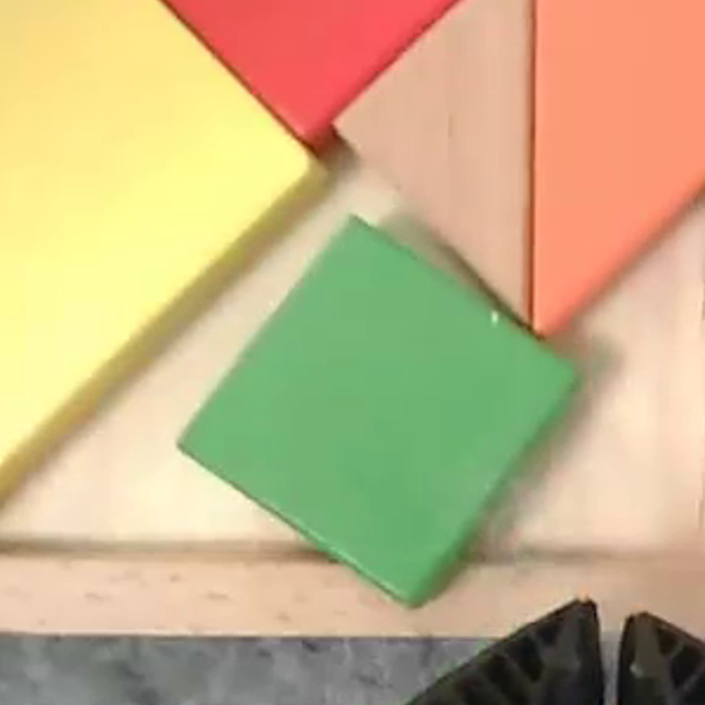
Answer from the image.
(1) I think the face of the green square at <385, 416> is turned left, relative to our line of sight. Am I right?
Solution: yes
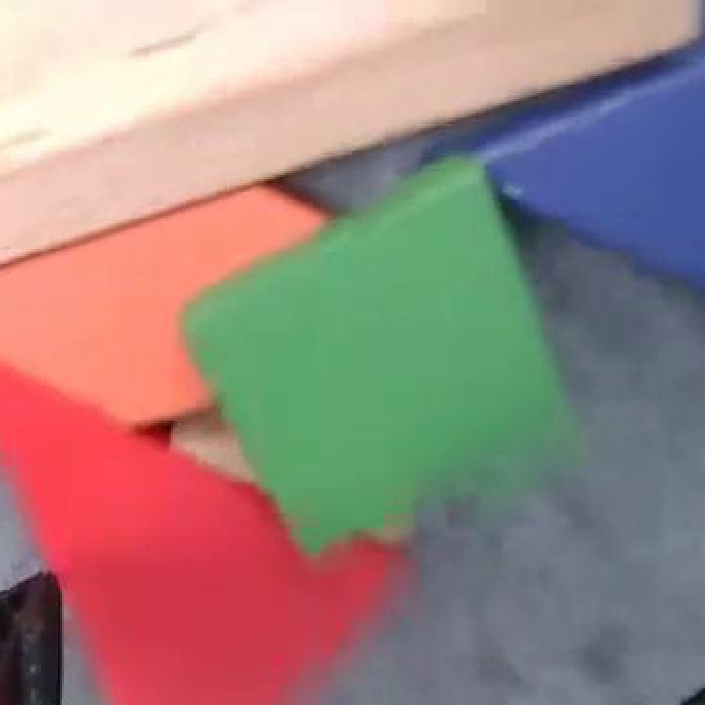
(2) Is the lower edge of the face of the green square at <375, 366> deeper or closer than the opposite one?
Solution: deeper
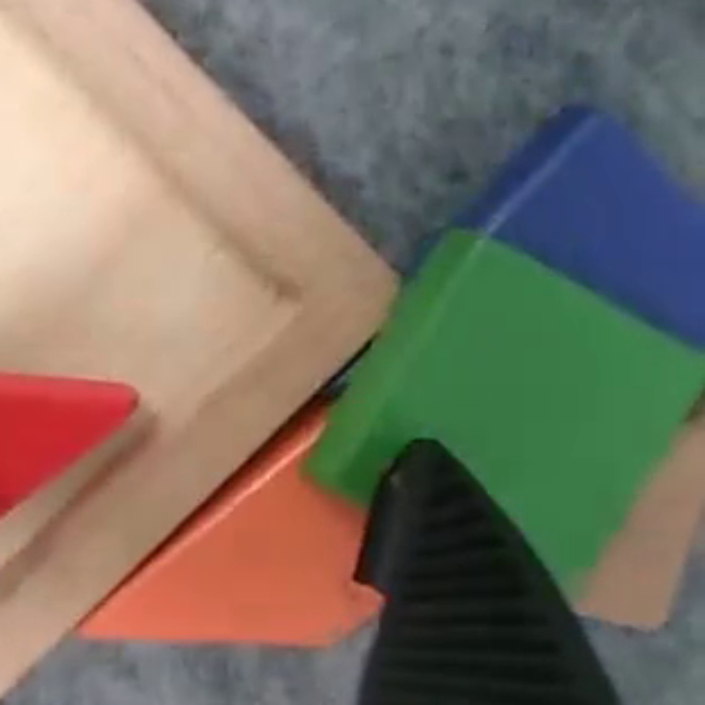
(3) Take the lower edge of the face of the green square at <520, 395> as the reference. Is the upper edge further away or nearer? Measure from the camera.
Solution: nearer
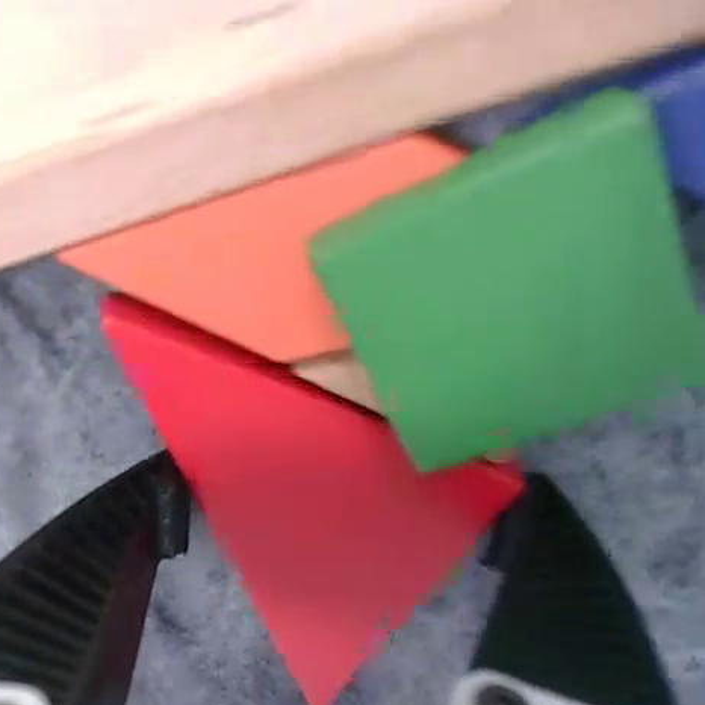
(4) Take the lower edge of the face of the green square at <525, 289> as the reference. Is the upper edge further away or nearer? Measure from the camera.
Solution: nearer
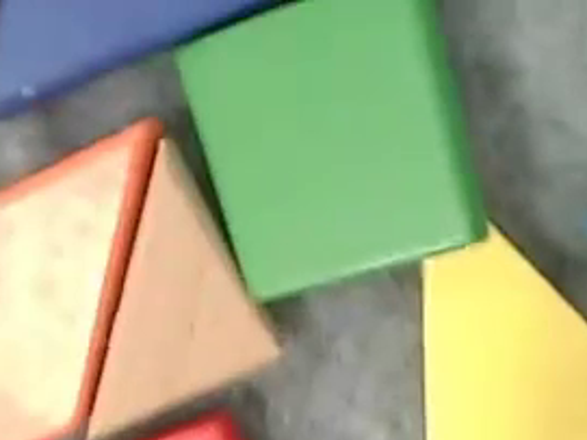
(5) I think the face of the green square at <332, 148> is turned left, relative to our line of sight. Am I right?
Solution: yes
